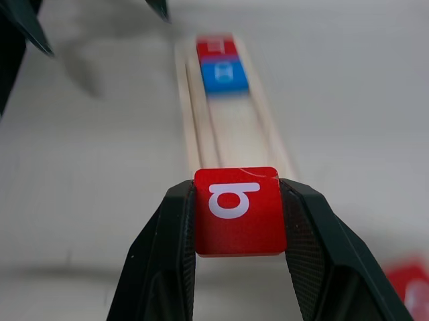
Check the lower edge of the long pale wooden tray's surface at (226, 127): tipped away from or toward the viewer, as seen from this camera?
toward
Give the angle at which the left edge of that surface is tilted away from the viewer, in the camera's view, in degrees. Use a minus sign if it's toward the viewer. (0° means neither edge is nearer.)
-6
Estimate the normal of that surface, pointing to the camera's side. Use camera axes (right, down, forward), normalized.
x=0.05, y=-0.55, z=-0.83
